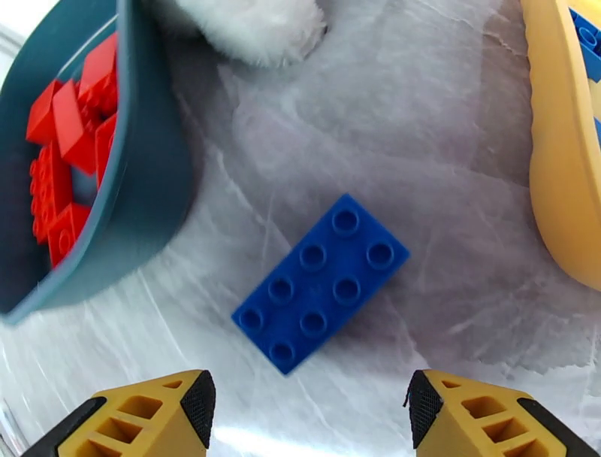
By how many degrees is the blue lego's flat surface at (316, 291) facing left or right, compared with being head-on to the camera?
10 degrees left.

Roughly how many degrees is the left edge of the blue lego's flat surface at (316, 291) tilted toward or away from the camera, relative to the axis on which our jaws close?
11 degrees away.

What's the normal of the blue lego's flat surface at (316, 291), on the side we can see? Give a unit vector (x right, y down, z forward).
(-0.22, -0.11, -0.97)

